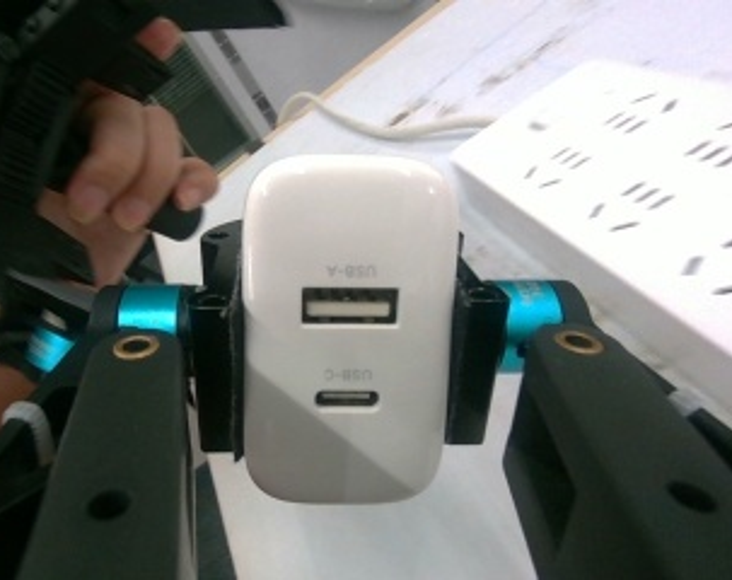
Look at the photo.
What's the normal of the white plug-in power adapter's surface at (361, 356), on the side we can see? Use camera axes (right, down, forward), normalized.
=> x=0.12, y=0.23, z=-0.96
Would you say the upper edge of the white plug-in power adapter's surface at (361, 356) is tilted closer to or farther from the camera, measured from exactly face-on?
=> closer to the camera
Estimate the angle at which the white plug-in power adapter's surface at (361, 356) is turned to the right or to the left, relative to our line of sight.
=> to the right by 7°
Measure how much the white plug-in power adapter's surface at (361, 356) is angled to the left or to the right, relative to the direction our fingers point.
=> to the left by 2°
